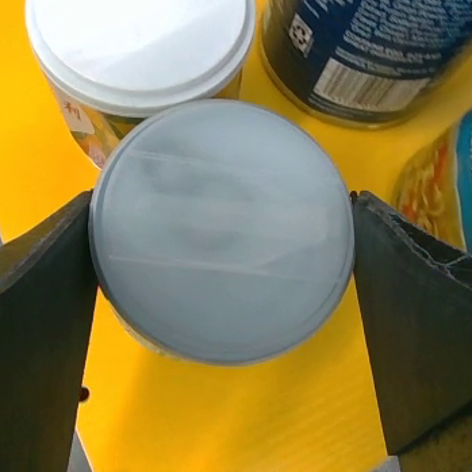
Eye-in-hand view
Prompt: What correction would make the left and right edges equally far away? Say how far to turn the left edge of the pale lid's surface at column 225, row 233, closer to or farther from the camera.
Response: turn it farther from the camera by 6°

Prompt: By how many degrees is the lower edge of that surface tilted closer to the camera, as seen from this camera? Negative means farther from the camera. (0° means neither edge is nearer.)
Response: 11

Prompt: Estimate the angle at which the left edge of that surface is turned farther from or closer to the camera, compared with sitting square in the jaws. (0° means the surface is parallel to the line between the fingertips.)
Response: closer by 7°

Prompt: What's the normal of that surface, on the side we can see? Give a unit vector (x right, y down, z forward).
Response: x=0.13, y=-0.19, z=-0.97

